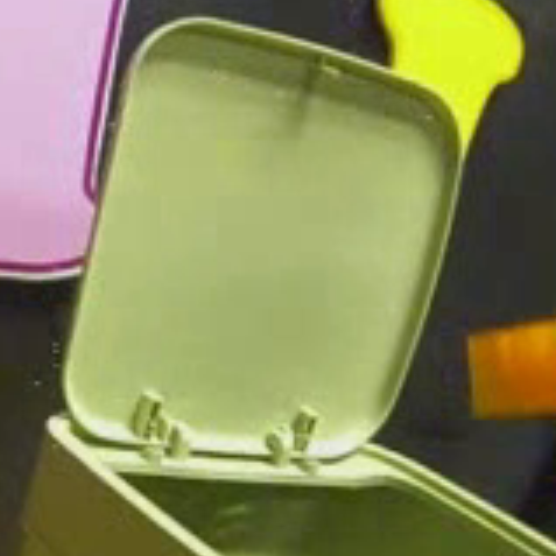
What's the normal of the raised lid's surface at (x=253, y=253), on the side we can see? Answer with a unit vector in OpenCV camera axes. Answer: [0.60, 0.23, -0.77]
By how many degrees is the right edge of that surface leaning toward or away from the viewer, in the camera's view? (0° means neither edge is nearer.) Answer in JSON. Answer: {"direction": "away", "degrees": 37}
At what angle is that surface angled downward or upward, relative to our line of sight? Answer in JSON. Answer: {"direction": "down", "degrees": 14}
